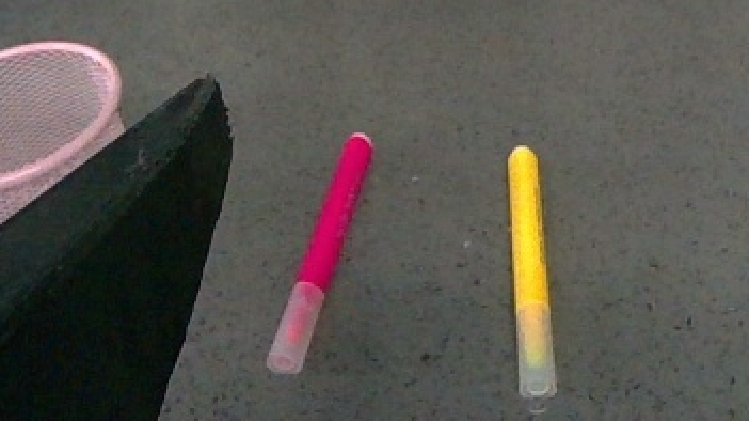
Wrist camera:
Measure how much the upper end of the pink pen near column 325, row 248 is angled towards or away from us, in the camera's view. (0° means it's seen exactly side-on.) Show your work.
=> Ends: upper column 364, row 134; lower column 281, row 374
Axis, lower to upper (right, down, forward): (0.22, -0.74, 0.64)
Result: away by 38°
